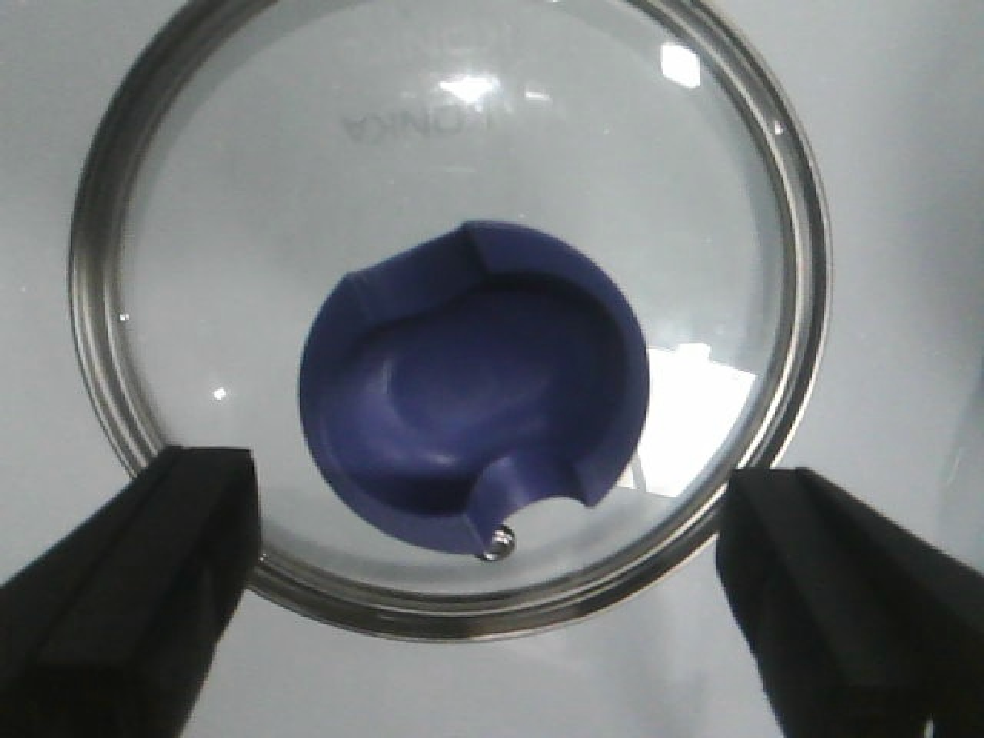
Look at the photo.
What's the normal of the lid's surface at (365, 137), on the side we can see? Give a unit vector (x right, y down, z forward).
x=0.06, y=0.30, z=-0.95

